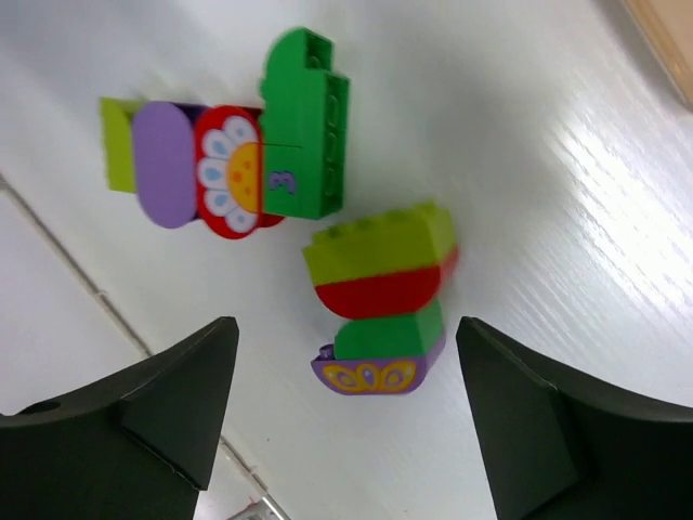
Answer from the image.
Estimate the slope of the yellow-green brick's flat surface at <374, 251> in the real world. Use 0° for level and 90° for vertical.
2°
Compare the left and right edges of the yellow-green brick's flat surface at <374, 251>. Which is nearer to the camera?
right
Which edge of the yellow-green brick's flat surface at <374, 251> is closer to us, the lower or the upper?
upper
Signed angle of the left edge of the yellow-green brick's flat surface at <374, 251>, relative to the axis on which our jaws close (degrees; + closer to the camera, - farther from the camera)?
-22
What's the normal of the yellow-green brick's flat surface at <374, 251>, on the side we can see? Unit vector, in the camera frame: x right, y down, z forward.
[-0.38, 0.26, -0.89]
